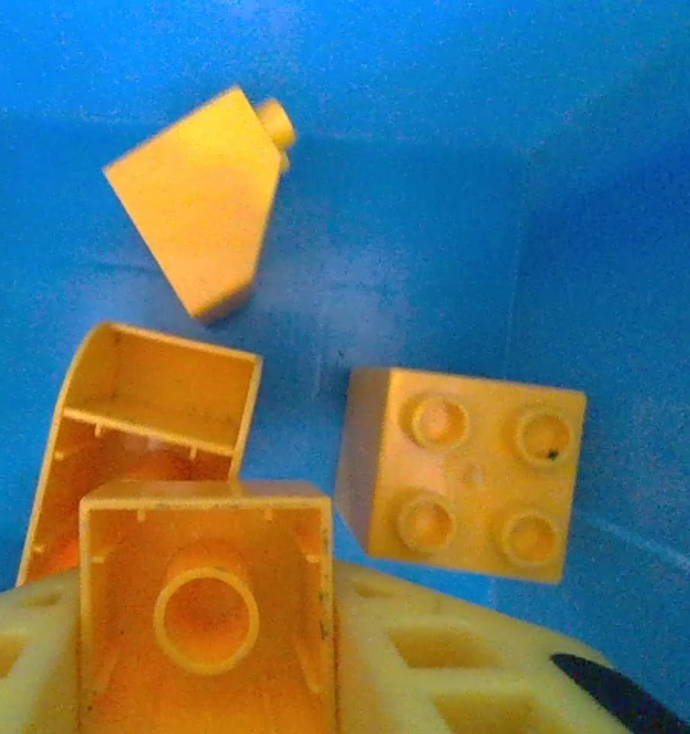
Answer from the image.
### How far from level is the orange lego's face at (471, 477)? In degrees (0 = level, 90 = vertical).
1°

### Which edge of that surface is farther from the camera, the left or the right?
right

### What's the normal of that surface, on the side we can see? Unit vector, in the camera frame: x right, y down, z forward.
(0.17, 0.02, -0.99)

